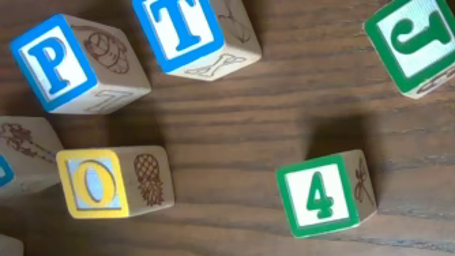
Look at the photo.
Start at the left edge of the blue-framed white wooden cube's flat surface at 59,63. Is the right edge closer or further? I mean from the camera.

Closer

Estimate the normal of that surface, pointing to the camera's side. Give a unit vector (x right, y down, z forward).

x=-0.53, y=0.03, z=-0.85

